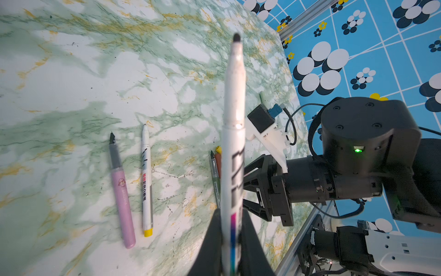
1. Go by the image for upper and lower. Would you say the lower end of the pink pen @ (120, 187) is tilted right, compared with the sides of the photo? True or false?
True
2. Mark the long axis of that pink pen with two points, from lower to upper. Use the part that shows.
(130, 248) and (110, 133)
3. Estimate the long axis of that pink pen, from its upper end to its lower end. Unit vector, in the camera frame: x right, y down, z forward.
(0.26, 0.96, -0.07)
